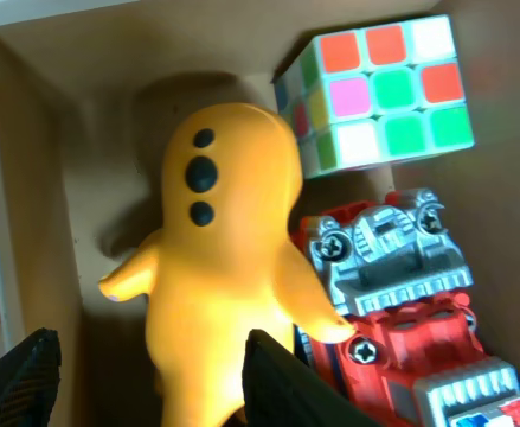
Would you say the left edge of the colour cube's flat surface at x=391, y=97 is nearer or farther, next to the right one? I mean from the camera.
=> nearer
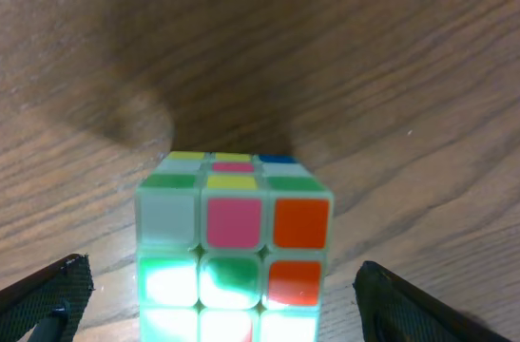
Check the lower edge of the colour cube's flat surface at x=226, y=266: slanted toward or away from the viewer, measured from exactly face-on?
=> away
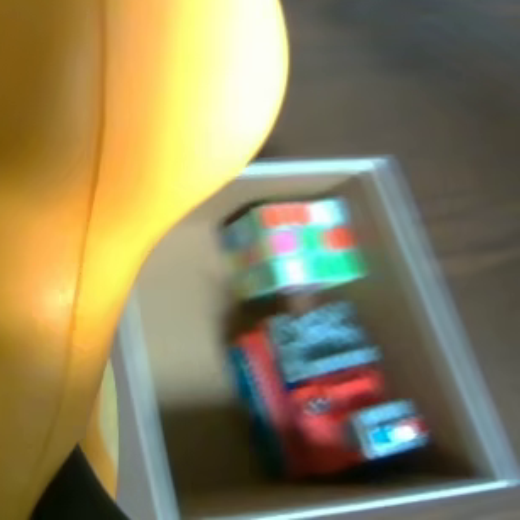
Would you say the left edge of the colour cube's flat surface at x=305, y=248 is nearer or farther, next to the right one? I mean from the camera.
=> nearer
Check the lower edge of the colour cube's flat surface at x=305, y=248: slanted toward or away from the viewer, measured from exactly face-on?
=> toward
